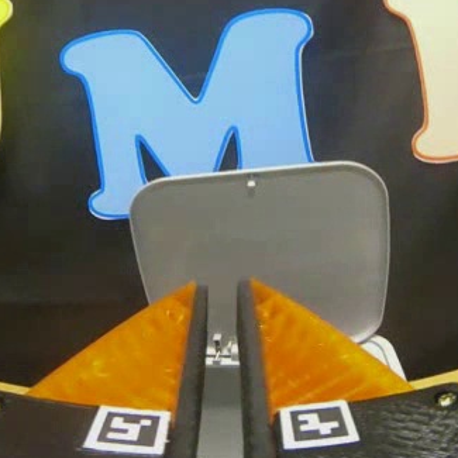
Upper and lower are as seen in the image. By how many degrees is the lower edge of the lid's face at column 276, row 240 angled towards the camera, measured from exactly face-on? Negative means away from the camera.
-22
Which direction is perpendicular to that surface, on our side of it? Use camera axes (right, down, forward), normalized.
x=-0.06, y=0.35, z=-0.94
